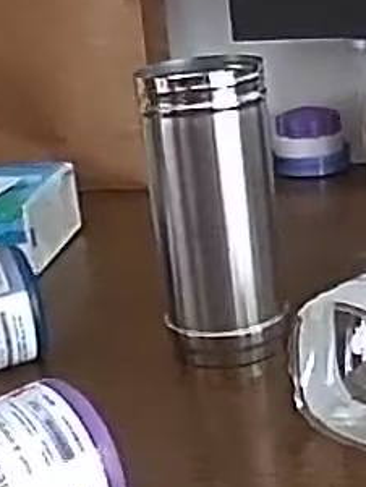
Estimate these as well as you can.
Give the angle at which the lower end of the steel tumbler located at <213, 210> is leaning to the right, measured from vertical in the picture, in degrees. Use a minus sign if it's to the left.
5
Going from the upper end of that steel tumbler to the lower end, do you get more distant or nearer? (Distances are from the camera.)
more distant
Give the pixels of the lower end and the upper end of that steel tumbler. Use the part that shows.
<228, 366> and <199, 56>
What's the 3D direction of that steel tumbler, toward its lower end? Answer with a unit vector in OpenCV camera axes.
[0.10, 0.95, 0.31]
